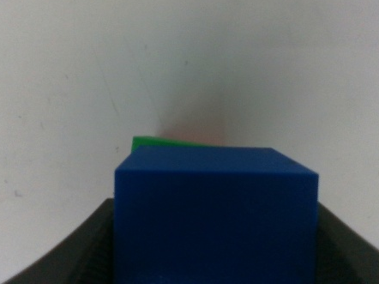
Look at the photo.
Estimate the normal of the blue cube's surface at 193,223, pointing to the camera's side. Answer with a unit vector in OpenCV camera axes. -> x=0.10, y=0.05, z=-0.99
